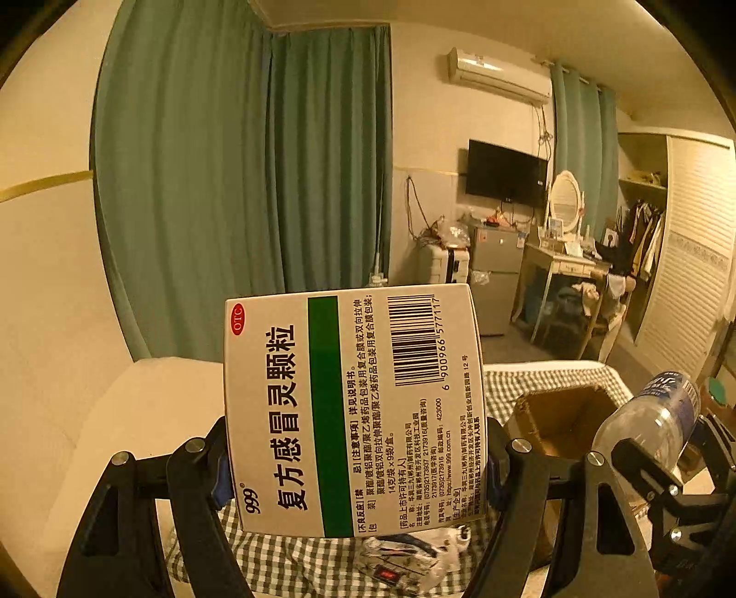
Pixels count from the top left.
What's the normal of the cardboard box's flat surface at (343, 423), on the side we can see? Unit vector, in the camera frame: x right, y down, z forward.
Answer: [-0.04, -0.19, -0.98]
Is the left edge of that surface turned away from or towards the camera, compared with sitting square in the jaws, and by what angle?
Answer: away by 5 degrees
